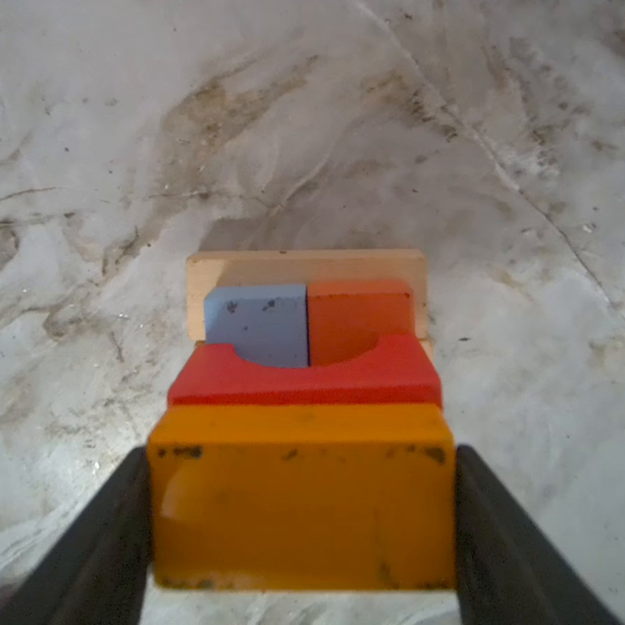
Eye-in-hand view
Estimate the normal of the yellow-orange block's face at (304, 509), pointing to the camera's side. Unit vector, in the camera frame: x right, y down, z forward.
x=-0.03, y=0.25, z=-0.97
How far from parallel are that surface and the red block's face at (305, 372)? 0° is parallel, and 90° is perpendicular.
88 degrees
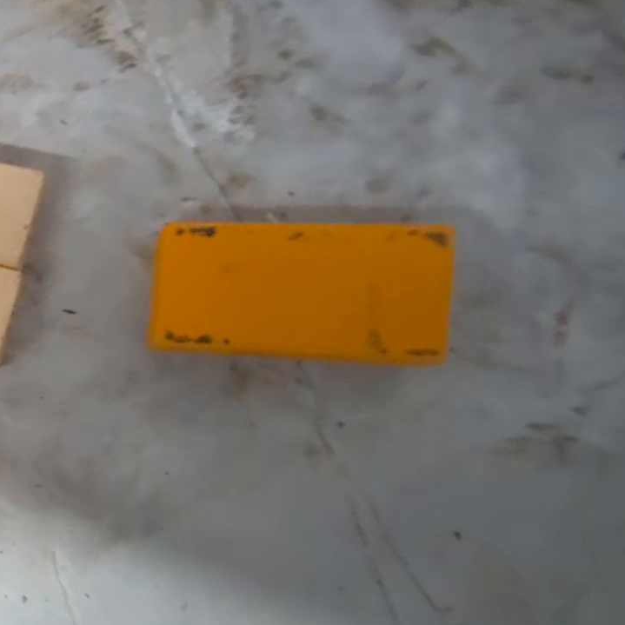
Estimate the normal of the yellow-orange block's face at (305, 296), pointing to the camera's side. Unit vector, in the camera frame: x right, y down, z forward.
x=0.35, y=-0.12, z=-0.93
